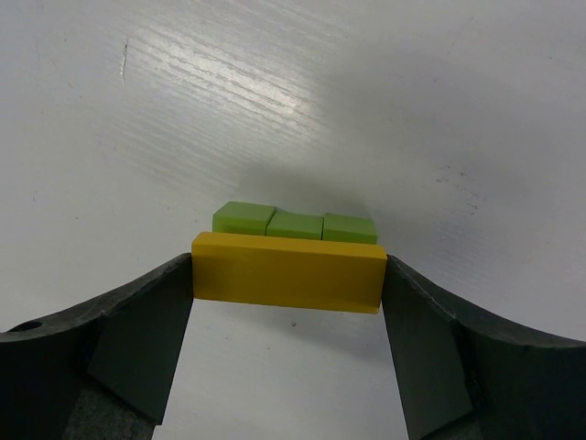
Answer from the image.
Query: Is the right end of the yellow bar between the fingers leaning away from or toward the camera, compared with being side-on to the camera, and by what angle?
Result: Toward by 6°.
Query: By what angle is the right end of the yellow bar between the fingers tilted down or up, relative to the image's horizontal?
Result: Down by 6°.
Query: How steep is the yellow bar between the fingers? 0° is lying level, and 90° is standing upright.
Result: 0°.
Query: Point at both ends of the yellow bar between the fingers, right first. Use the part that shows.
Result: column 385, row 283 and column 189, row 263
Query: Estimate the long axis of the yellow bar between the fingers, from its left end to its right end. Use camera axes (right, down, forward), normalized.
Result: x=0.99, y=0.09, z=-0.10
